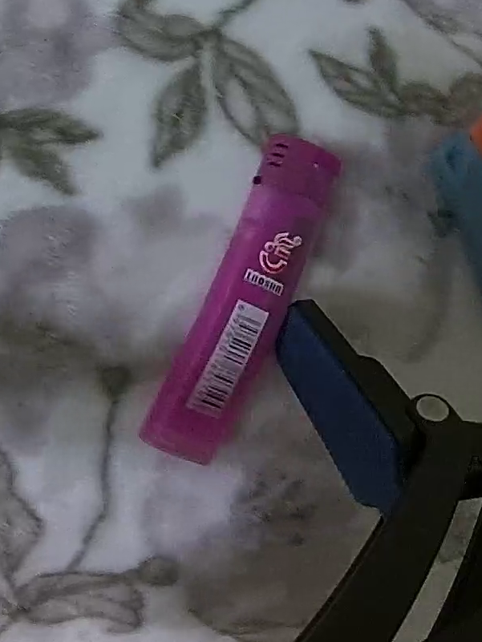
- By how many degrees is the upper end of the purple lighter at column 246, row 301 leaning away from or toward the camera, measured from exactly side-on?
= 4 degrees away.
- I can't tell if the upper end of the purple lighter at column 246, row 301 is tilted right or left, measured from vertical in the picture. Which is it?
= Right.
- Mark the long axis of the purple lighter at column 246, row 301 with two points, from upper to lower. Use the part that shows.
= column 306, row 140 and column 170, row 454
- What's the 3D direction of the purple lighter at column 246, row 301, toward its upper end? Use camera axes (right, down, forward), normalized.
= [0.40, -0.92, 0.03]
